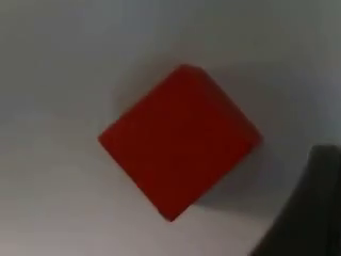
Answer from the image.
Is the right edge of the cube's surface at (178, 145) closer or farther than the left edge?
Closer
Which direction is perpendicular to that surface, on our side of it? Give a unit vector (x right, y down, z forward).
x=-0.25, y=-0.04, z=-0.97
